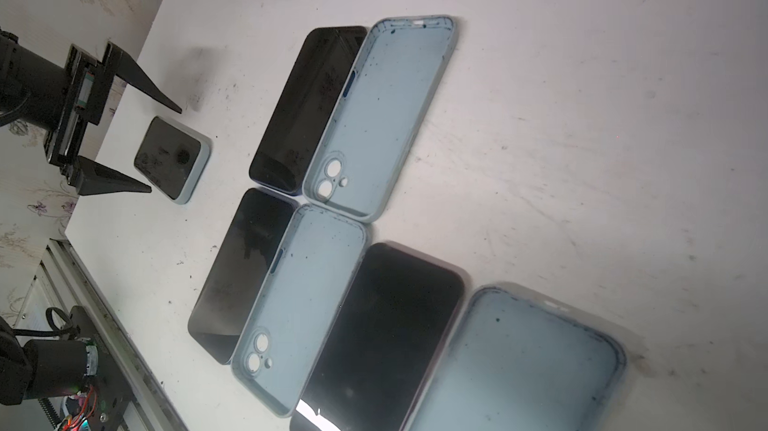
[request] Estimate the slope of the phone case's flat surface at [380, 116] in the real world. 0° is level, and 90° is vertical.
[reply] 0°
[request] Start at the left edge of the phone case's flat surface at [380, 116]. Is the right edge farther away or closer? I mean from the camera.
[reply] closer
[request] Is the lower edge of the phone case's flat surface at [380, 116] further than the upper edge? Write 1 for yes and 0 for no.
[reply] 0
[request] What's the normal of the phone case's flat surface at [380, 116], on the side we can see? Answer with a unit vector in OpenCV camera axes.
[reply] (-0.37, -0.35, -0.86)
